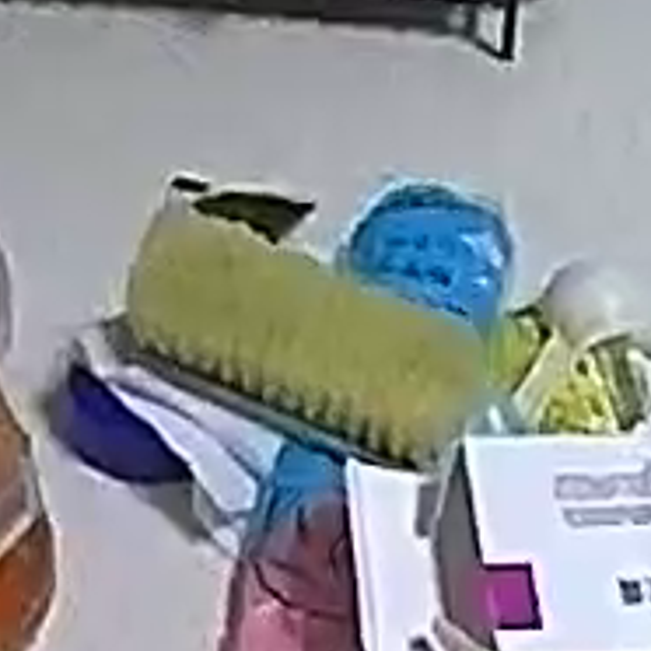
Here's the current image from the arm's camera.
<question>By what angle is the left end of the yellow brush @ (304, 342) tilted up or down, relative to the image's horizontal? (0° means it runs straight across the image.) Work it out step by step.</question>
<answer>Ends: left (128, 269); right (480, 415)
Result: Up by 23 deg</answer>
